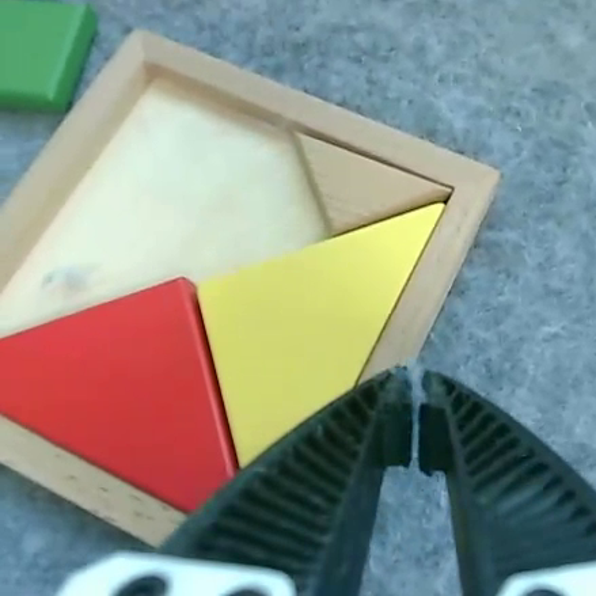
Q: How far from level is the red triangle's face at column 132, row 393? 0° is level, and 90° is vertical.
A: 2°
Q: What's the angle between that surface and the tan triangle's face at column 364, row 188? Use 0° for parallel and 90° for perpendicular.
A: 2°
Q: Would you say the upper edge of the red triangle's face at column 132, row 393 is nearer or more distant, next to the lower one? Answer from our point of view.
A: more distant
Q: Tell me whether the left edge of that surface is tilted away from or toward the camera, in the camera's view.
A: away
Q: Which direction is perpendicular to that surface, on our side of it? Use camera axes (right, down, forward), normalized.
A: (-0.25, -0.27, -0.93)
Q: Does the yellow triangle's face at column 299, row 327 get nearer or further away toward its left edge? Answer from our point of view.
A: further away
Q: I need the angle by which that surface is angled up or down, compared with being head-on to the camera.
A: 14° up
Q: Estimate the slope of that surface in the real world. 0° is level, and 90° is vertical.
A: 1°
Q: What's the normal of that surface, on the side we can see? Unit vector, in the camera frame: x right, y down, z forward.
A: (-0.23, -0.27, -0.93)
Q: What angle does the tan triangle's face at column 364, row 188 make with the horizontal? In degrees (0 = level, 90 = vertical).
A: 0°
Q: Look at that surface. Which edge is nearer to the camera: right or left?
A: right
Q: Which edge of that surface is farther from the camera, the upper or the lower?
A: upper
